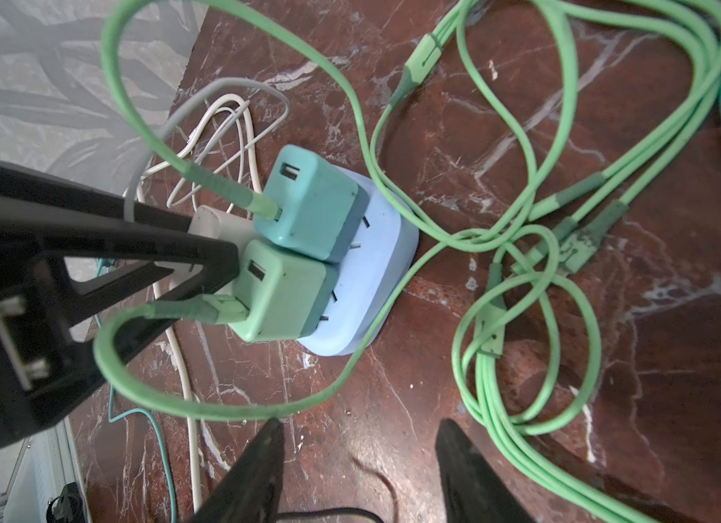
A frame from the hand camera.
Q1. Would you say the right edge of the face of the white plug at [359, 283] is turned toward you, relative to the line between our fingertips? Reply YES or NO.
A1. YES

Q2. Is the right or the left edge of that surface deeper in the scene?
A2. The left edge

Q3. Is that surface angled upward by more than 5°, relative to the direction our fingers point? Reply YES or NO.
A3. YES

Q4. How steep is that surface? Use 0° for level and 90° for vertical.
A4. 15°

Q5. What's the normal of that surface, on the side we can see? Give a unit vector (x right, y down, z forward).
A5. x=-0.34, y=-0.04, z=-0.94

